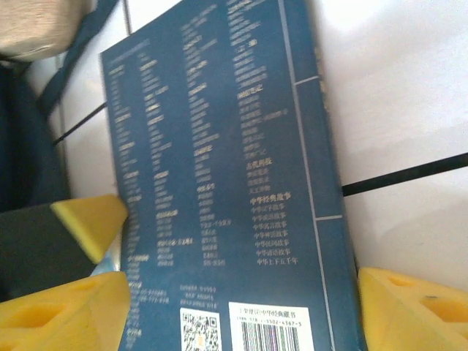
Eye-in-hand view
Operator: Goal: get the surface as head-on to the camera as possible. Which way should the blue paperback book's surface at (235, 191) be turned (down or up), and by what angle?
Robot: turn it 2 deg down
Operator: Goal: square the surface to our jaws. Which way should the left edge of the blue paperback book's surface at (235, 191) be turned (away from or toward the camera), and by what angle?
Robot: turn it 34 deg toward the camera
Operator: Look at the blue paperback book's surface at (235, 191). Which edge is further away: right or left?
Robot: the left edge
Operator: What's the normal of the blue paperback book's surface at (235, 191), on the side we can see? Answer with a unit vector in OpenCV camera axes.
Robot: [-0.58, -0.08, -0.81]
